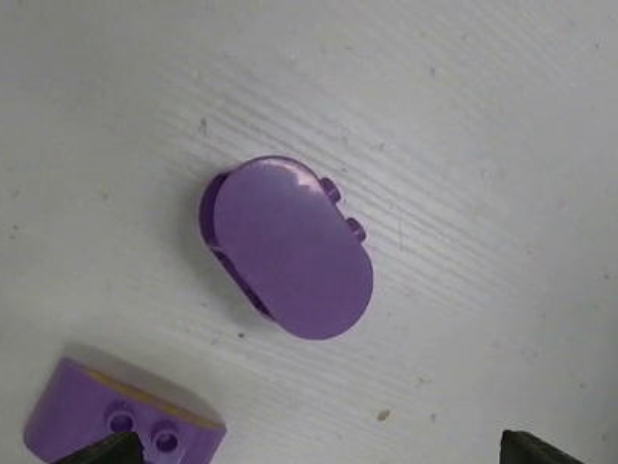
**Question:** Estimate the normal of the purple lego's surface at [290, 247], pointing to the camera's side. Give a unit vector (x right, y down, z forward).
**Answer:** x=0.31, y=0.03, z=-0.95

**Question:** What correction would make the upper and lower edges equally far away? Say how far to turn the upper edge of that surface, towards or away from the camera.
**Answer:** turn it away from the camera by 3°

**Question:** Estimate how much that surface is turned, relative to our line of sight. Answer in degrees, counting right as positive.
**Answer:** 16

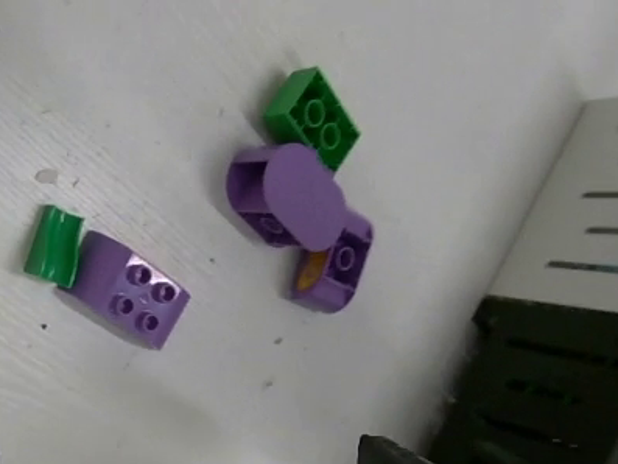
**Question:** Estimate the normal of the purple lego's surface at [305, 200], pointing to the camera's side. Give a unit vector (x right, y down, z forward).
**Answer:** x=0.70, y=0.05, z=-0.71

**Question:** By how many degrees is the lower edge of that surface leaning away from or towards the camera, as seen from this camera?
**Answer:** away by 1°

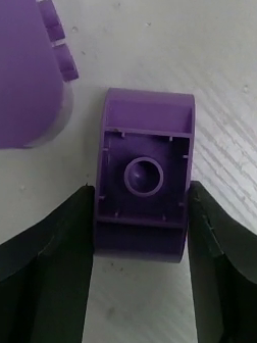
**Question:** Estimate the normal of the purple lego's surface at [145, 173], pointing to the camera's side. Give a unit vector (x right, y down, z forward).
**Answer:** x=-0.06, y=0.04, z=-1.00

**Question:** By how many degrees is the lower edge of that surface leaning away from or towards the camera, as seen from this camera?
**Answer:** away by 2°

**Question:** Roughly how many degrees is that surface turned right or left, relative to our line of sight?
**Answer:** left by 1°

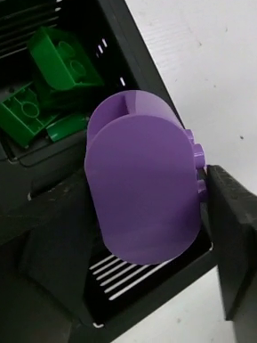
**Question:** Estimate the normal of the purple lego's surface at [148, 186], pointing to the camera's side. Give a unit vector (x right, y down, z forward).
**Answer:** x=-0.03, y=0.38, z=-0.92

